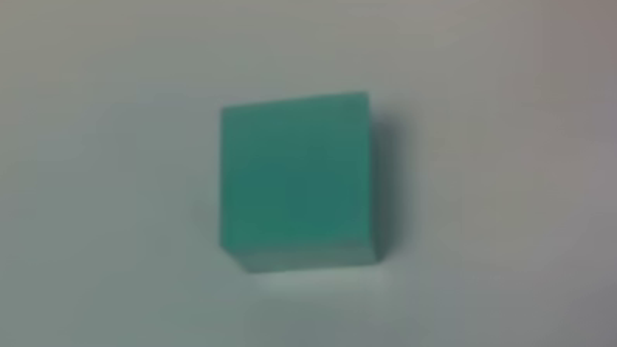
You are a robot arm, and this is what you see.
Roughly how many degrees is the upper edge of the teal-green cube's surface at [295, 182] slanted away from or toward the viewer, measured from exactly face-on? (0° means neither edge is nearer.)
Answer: Away from the viewer by 21 degrees.
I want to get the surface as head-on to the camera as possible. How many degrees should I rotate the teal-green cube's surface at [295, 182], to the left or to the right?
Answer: Turn it to the right by 9 degrees.
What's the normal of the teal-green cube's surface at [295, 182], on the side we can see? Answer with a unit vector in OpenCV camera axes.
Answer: [-0.13, -0.36, -0.92]
